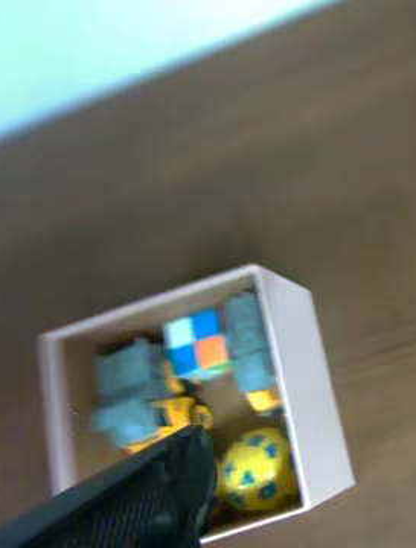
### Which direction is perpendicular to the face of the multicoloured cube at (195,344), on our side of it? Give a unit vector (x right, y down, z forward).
(-0.53, -0.22, -0.82)

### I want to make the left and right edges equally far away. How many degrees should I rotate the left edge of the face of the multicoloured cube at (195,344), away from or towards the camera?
Turn it towards the camera by 34 degrees

